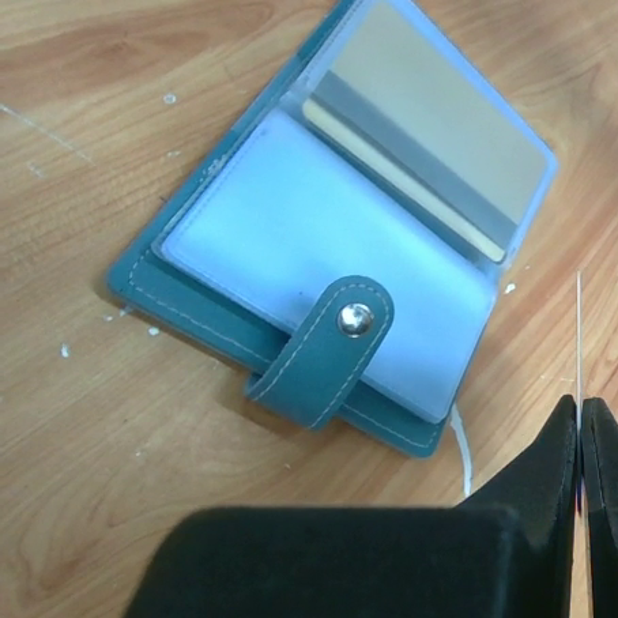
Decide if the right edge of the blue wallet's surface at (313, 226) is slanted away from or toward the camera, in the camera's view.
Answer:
away from the camera
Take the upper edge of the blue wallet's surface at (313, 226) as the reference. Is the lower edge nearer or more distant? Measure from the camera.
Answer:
nearer
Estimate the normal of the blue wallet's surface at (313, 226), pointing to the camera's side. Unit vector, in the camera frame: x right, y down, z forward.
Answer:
[0.35, -0.13, -0.93]
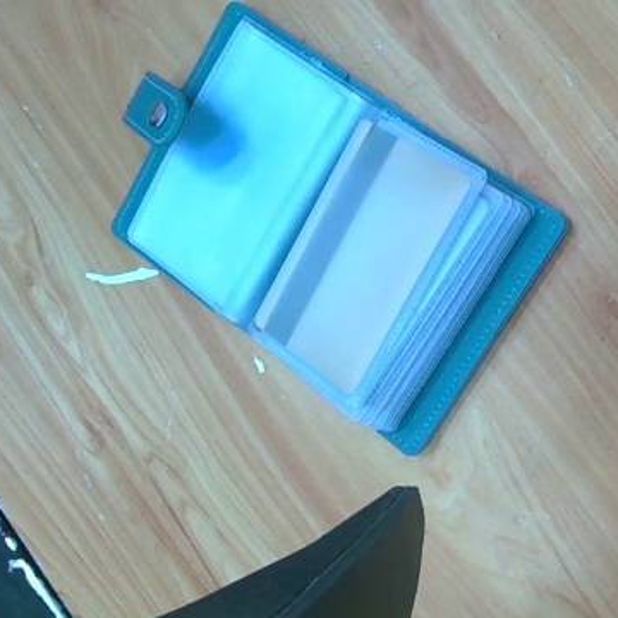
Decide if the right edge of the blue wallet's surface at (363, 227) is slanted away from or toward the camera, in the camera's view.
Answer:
toward the camera
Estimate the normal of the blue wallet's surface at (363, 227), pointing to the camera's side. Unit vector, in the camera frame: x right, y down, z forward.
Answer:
[-0.57, -0.15, -0.81]
